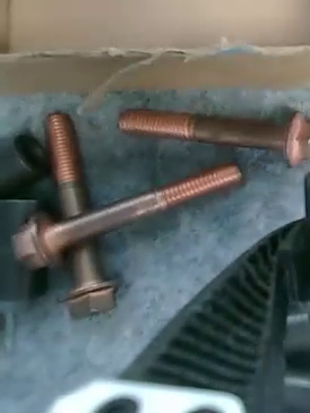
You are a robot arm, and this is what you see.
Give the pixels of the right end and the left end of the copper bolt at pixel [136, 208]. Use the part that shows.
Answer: [240, 170] and [14, 253]
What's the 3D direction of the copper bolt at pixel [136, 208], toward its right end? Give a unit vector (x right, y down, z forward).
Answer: [0.91, -0.34, -0.25]
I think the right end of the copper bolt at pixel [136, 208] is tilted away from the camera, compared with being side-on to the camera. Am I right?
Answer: no
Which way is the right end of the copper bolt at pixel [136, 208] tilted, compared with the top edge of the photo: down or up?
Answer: up
